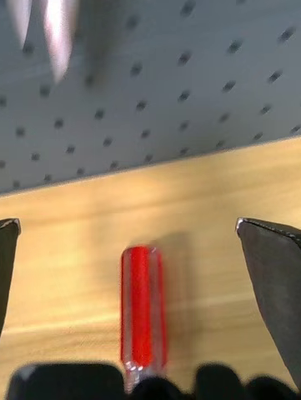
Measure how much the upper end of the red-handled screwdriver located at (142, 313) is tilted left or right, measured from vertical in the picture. left by 2°
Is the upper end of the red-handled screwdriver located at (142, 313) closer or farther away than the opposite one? farther away
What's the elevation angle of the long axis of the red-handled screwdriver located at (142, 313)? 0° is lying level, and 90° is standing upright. 1°
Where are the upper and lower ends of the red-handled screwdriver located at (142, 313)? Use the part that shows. (140, 245) and (145, 389)
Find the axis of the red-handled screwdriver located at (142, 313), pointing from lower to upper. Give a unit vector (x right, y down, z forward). (-0.06, -0.86, 0.51)
